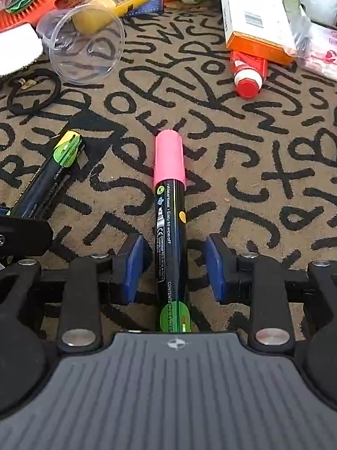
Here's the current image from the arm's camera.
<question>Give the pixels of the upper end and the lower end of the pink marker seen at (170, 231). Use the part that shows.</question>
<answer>(167, 129) and (173, 332)</answer>
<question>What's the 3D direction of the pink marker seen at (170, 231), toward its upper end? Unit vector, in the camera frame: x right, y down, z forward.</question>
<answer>x=-0.02, y=-0.86, z=0.51</answer>
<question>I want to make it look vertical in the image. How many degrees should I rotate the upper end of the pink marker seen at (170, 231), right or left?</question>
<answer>Turn it 2° right.</answer>
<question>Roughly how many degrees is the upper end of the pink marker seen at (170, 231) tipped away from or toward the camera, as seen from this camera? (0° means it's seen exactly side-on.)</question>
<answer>33° away from the camera.</answer>
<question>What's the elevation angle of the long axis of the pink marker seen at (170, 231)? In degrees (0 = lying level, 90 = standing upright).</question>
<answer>0°.</answer>
